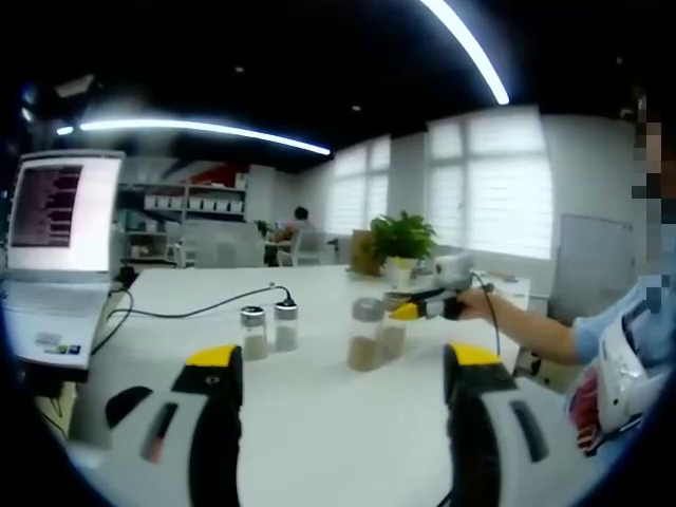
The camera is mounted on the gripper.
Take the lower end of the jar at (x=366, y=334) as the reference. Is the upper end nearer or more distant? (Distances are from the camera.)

Nearer

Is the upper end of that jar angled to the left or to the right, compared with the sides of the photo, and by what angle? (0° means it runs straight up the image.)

4 degrees right

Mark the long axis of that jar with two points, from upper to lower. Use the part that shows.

(x=368, y=298) and (x=363, y=371)

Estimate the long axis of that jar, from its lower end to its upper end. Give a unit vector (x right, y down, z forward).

x=0.02, y=-0.99, z=-0.12

